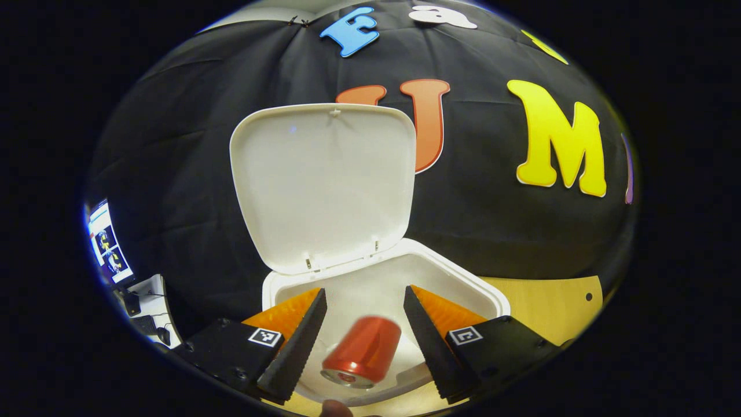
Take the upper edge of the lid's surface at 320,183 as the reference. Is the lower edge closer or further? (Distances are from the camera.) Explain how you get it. Normal (right, down, forward): (0.50, 0.32, -0.81)
Result: Further
